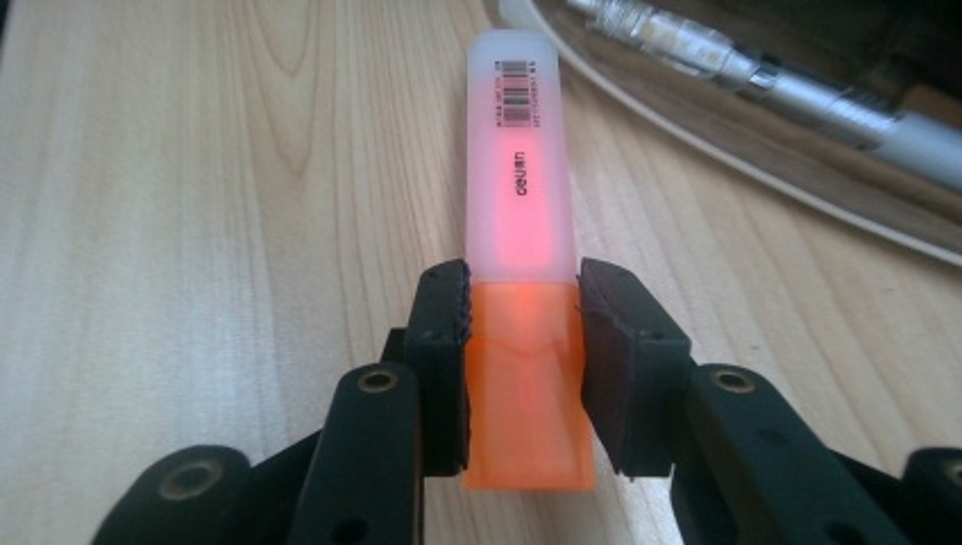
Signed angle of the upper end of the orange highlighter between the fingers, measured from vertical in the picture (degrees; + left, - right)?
3
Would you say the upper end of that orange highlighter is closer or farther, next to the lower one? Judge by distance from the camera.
Farther
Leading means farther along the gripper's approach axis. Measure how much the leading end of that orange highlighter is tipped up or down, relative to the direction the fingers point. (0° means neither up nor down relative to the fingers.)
Up by 43 deg
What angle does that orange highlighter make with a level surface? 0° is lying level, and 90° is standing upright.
7 deg
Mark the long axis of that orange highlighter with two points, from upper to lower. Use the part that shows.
(x=510, y=30) and (x=532, y=489)
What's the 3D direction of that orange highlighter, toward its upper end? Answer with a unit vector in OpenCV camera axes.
x=0.00, y=-0.87, z=0.49
